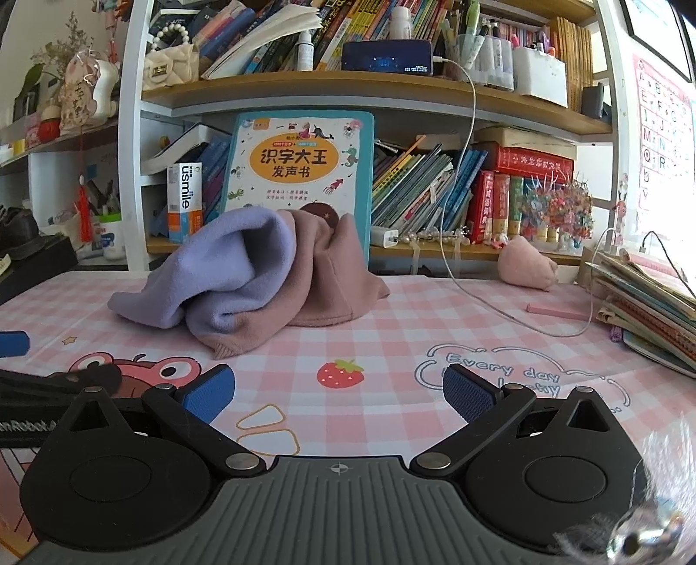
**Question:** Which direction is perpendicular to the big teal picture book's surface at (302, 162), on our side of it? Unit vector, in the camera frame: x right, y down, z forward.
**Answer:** x=-0.05, y=-0.03, z=-1.00

